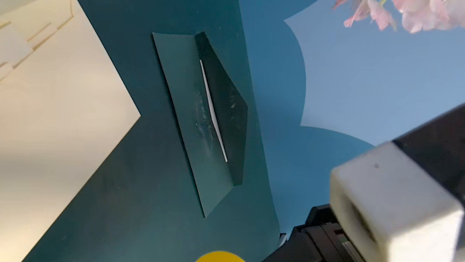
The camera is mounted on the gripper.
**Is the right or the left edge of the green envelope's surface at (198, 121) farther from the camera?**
right

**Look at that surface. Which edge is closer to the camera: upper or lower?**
lower

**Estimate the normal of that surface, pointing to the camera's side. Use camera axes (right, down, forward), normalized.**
[0.91, -0.18, -0.38]

